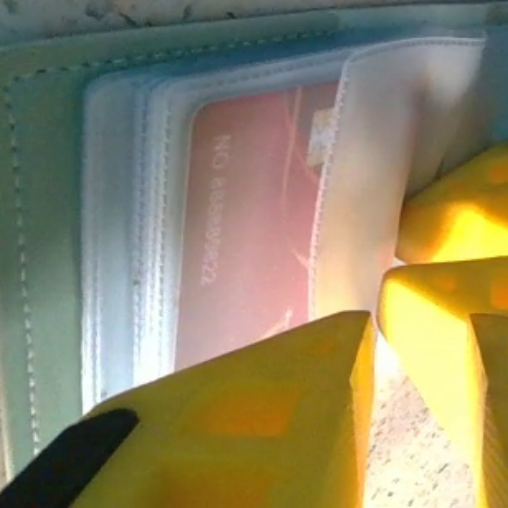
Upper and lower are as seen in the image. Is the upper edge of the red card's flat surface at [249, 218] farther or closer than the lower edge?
Closer
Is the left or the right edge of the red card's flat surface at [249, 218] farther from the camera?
Right
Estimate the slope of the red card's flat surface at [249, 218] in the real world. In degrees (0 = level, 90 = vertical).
2 degrees
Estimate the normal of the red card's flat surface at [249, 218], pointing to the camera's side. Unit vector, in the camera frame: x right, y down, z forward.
x=0.52, y=0.53, z=-0.67
